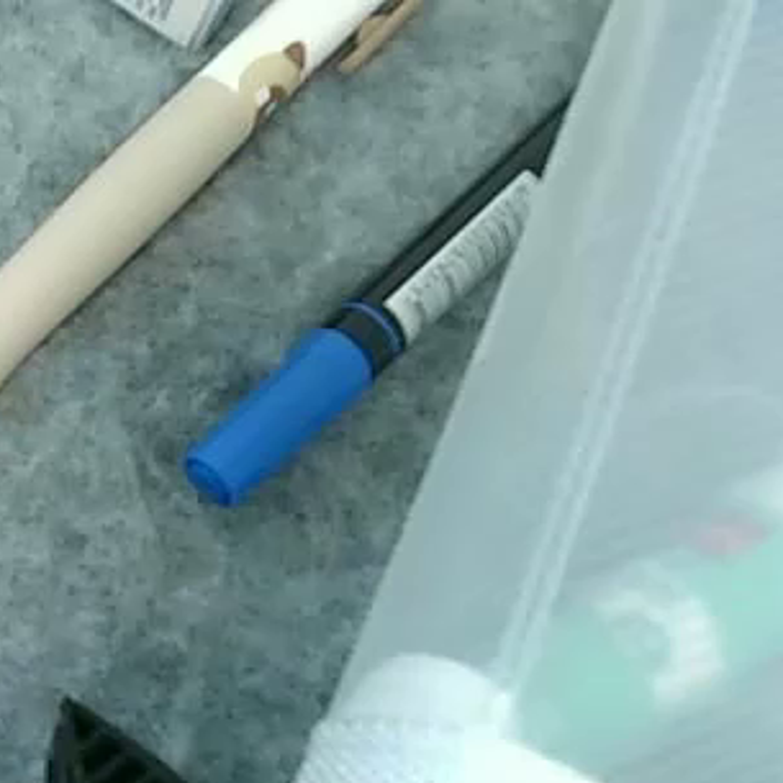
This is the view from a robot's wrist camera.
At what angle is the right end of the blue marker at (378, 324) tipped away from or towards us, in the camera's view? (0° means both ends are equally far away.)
Away by 36 degrees.
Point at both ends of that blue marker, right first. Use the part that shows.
(586, 123) and (202, 494)
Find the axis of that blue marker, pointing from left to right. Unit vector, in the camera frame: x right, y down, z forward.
[0.59, -0.60, 0.54]
